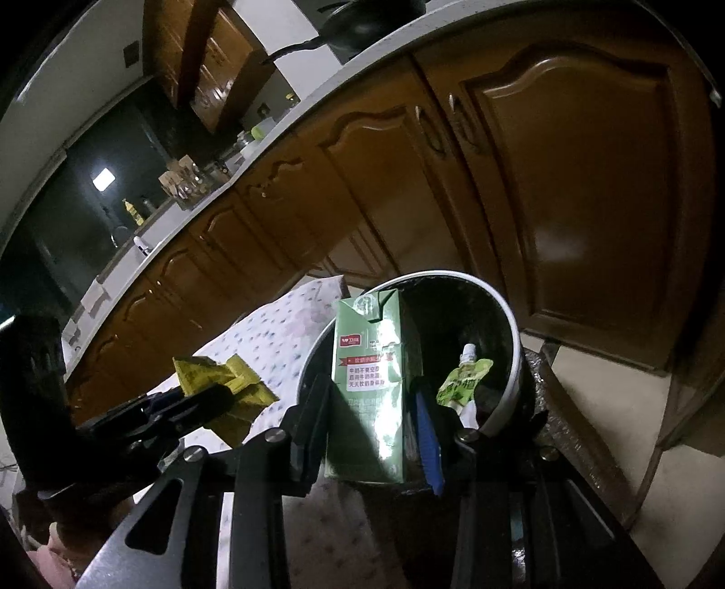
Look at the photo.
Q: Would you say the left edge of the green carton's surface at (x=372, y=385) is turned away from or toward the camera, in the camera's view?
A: Away from the camera.
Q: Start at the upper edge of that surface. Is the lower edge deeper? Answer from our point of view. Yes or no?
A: No.
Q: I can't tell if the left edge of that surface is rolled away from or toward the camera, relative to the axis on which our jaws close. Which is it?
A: Away from the camera.
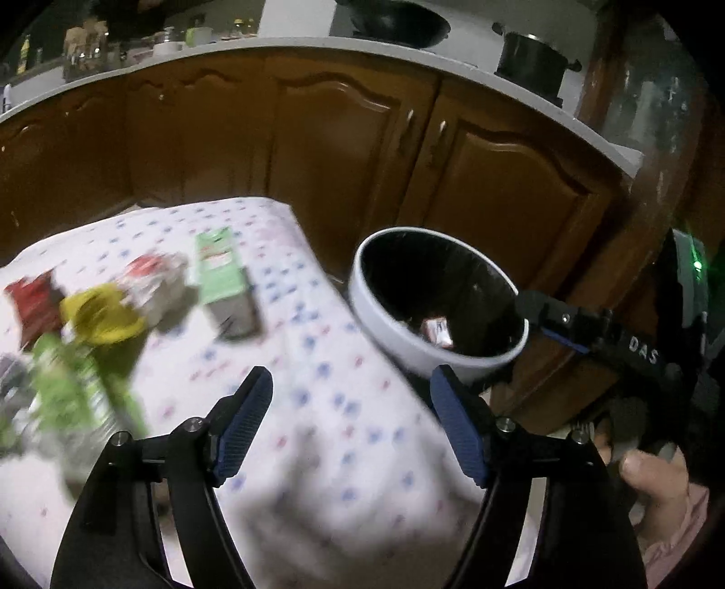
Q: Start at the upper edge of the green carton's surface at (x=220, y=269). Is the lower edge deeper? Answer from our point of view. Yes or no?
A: No.
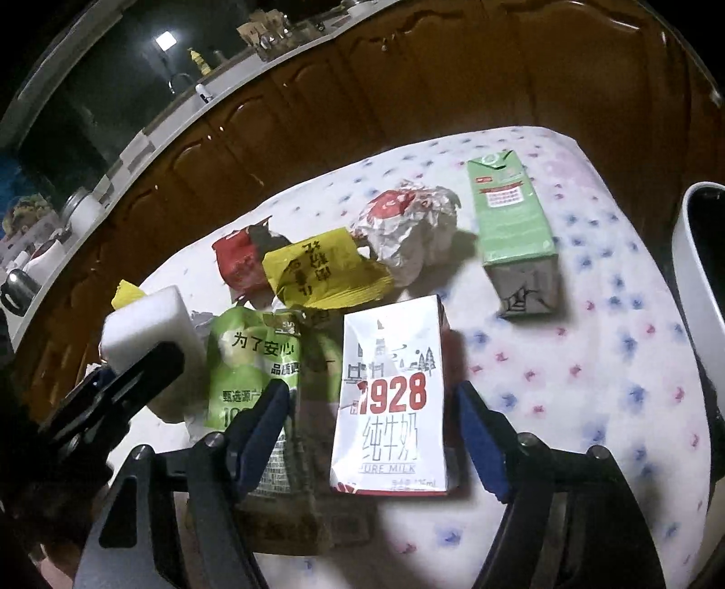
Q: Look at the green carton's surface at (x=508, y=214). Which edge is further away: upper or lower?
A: The upper edge.
